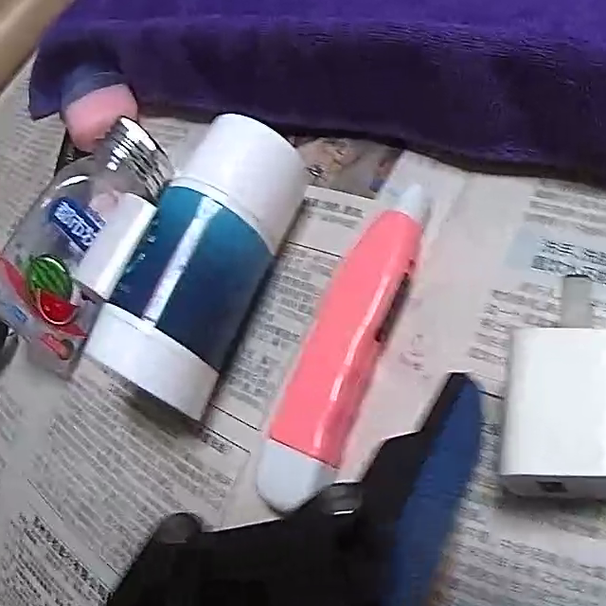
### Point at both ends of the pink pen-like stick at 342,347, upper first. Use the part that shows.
418,186 and 280,512

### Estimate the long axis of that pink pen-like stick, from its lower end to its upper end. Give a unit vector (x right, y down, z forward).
x=0.44, y=-0.86, z=0.26

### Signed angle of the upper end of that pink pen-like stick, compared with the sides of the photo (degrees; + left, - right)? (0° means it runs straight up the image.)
-23

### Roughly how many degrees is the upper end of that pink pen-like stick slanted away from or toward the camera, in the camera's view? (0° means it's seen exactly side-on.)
14 degrees away.

